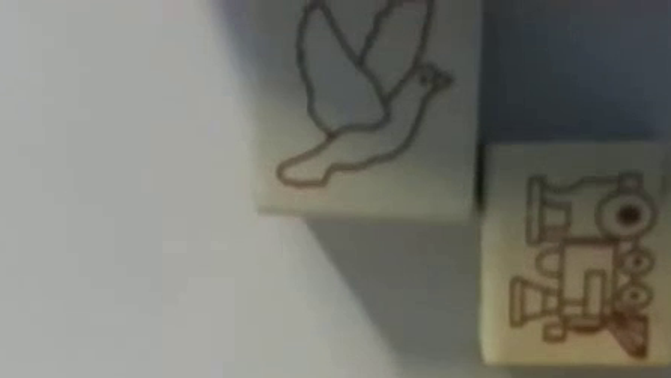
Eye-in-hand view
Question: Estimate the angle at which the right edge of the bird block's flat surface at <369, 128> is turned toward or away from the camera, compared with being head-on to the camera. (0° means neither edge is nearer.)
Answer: Toward by 5 degrees

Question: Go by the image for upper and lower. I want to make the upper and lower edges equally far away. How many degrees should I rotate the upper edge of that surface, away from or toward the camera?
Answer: Turn it away from the camera by 3 degrees

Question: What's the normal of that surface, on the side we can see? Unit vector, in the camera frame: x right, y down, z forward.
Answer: (-0.11, 0.10, -0.99)

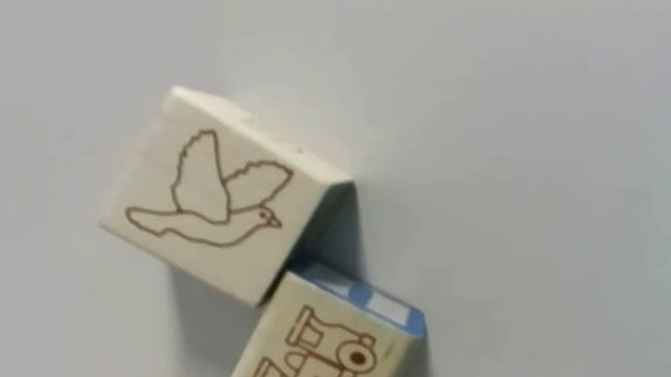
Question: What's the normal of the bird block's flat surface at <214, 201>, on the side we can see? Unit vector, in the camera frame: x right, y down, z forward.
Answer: (-0.17, 0.06, -0.98)

